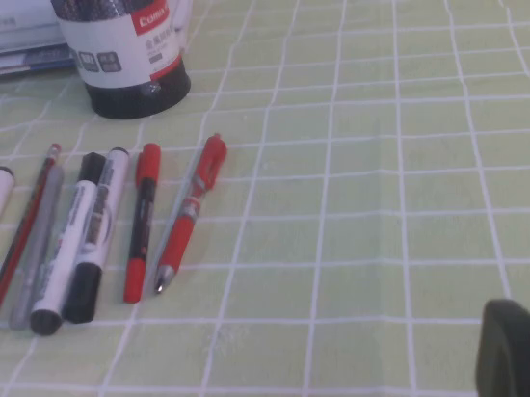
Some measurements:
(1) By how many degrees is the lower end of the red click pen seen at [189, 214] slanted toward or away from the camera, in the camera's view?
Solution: 45 degrees toward
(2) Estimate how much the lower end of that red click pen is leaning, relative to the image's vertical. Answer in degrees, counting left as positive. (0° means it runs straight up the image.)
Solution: 22
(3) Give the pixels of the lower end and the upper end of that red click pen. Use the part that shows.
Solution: [156, 293] and [221, 135]
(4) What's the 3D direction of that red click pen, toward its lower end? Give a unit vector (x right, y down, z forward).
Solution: [-0.18, 0.65, -0.74]
